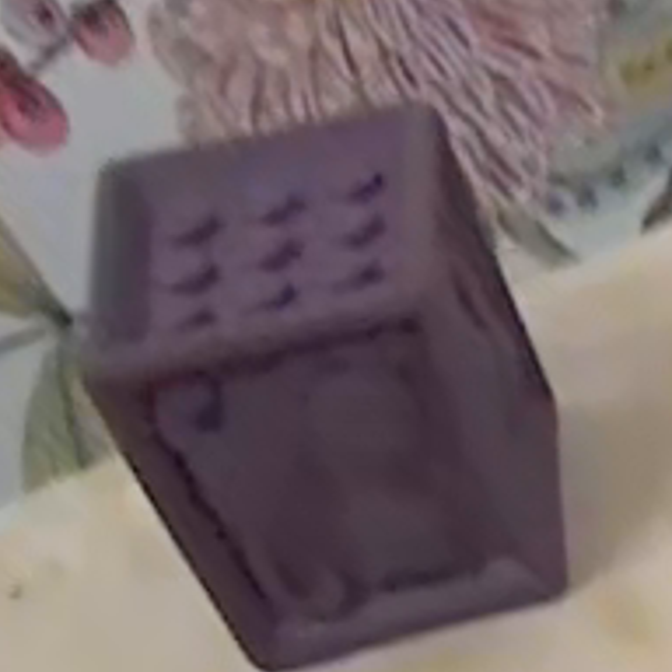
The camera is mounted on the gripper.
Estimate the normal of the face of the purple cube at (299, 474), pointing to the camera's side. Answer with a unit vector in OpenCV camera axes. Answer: [-0.05, 0.47, -0.88]
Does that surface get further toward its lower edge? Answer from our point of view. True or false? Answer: true
